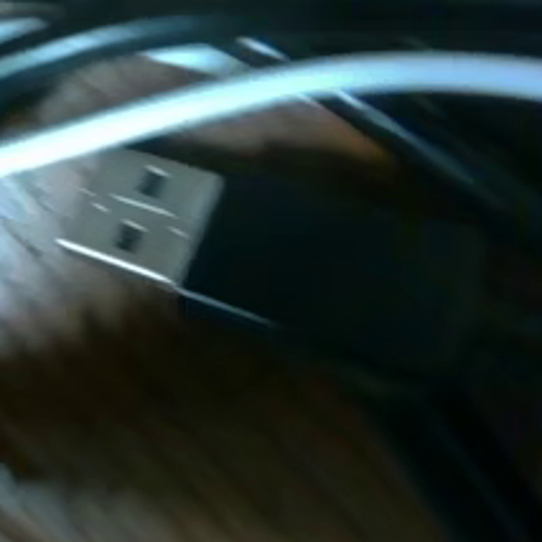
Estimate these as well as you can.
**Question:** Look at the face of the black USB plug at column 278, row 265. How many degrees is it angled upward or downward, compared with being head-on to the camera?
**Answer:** Upward by 5°

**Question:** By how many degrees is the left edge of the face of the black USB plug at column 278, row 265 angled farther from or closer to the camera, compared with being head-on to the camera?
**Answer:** Farther from the camera by 3°

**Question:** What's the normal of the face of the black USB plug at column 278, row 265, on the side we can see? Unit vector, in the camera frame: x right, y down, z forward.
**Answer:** x=-0.07, y=-0.08, z=-0.99

